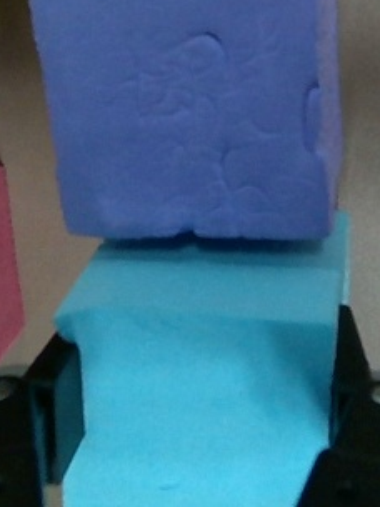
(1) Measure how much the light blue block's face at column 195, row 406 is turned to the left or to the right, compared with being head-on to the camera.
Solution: left by 13 degrees
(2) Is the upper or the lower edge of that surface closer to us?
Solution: upper
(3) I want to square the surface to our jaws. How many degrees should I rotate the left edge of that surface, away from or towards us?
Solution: turn it towards us by 6 degrees
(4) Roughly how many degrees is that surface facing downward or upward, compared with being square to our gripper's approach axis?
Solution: down by 11 degrees
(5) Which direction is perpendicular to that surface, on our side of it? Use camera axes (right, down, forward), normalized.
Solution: [-0.19, 0.46, -0.87]
